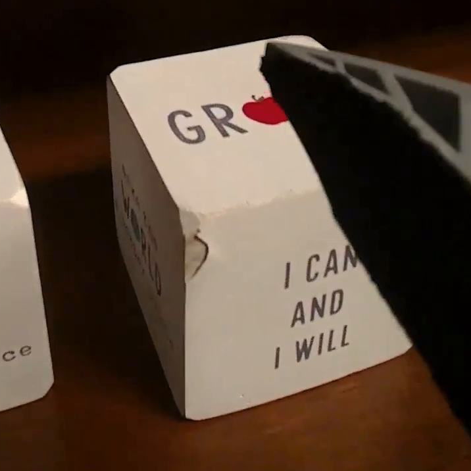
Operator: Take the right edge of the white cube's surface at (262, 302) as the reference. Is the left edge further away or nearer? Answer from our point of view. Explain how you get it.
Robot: Normal (right, down, forward): [0.39, 0.61, -0.69]
Result: Nearer.
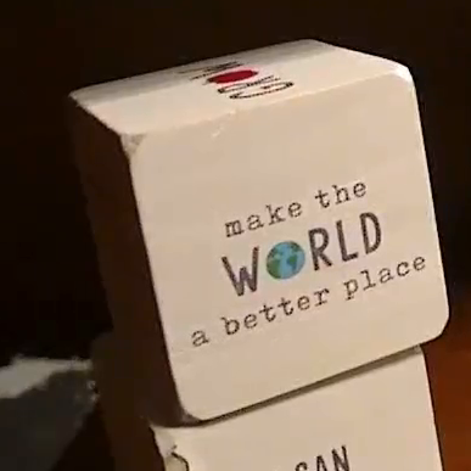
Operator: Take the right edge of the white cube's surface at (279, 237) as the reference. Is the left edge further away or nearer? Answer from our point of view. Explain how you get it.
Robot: Normal (right, down, forward): [0.33, 0.23, -0.92]
Result: Nearer.
